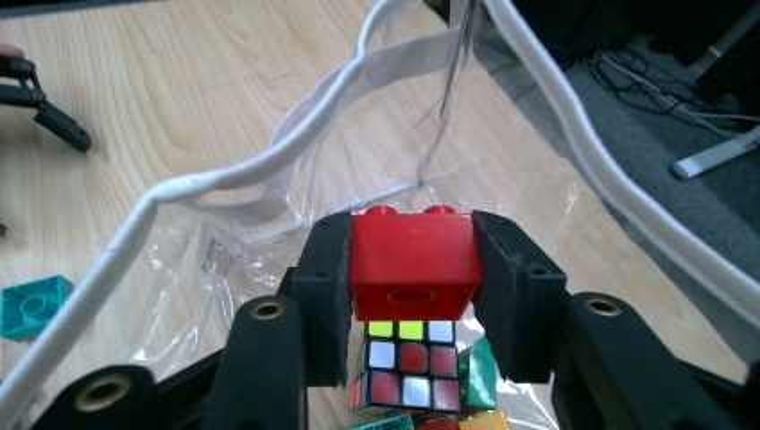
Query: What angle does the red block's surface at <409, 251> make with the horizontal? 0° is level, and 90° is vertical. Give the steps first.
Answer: Normal (right, down, forward): [-0.01, -0.56, -0.83]
Up: [0.16, -0.49, -0.85]
Result: 11°
